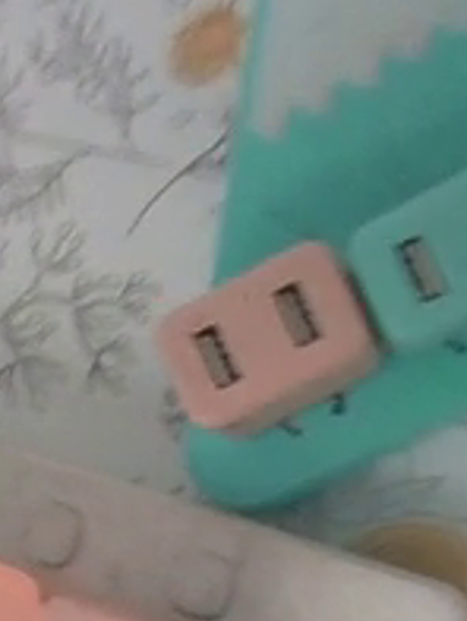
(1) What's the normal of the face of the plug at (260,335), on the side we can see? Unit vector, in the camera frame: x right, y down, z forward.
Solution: [-0.19, -0.16, -0.97]
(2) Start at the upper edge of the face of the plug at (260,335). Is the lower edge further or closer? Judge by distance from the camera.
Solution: Closer
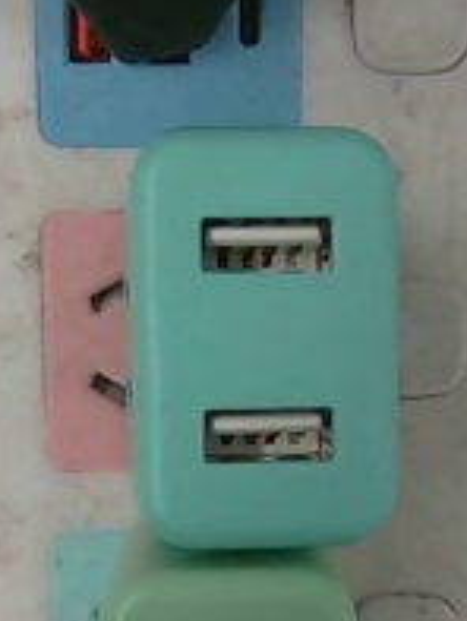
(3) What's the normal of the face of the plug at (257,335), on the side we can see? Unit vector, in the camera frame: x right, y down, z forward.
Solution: [0.09, -0.04, -1.00]
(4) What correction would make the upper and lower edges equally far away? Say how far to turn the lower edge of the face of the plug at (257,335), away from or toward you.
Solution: Turn it away from me by 1°
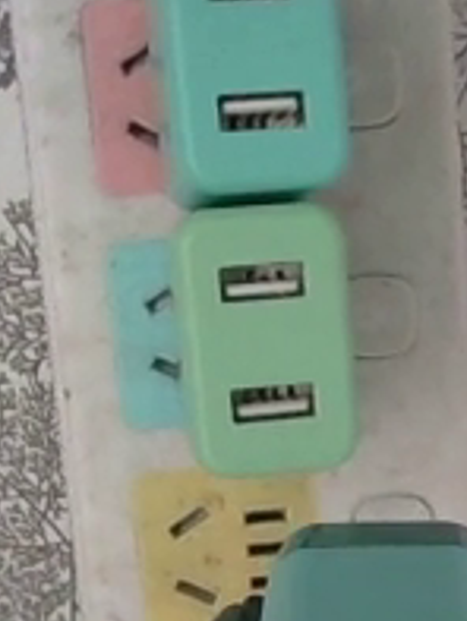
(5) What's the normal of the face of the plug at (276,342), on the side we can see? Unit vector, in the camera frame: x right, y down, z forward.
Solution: [0.05, 0.05, -1.00]
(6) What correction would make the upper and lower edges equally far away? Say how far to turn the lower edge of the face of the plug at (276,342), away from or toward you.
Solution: Turn it toward me by 4°
